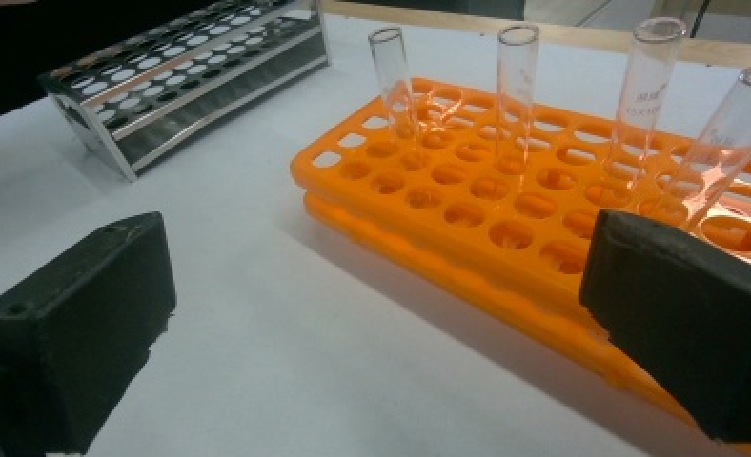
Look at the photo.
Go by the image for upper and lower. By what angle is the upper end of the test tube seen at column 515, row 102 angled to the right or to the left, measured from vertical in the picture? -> To the right by 4°.
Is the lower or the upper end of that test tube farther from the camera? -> The lower end.
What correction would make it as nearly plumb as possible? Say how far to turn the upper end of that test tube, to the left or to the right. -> Turn it to the right by 4°.
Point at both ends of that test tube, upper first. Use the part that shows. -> column 520, row 23 and column 510, row 174
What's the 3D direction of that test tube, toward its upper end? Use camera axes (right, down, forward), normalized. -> [-0.20, -0.61, -0.77]
